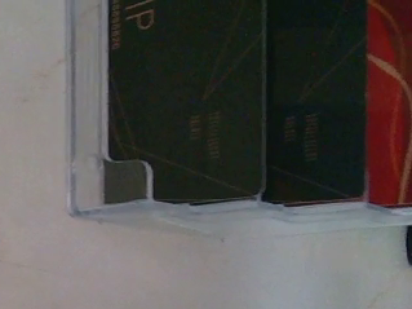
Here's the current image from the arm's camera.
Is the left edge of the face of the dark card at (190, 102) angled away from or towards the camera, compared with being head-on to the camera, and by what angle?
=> Away from the camera by 19 deg.
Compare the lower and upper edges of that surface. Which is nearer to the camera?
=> The lower edge.
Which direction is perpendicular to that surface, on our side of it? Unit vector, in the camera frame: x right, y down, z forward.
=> x=-0.28, y=-0.26, z=-0.92
